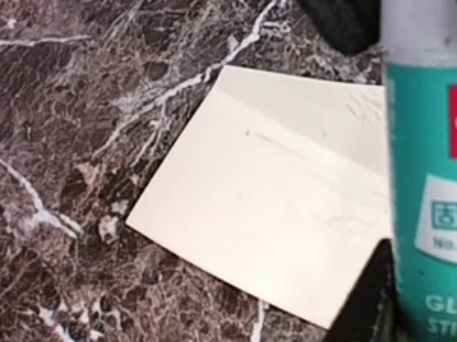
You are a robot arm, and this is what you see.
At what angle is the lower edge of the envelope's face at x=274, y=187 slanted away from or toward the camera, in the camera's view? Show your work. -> Normal (right, down, forward): [0.04, -0.36, -0.93]
Result: 19 degrees toward the camera
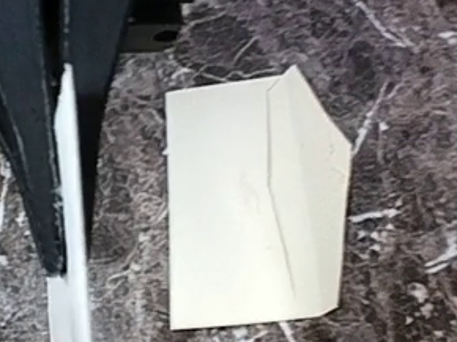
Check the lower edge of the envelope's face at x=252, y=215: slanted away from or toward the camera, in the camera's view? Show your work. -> Normal (right, down, forward): [-0.10, -0.48, -0.87]
Result: toward the camera
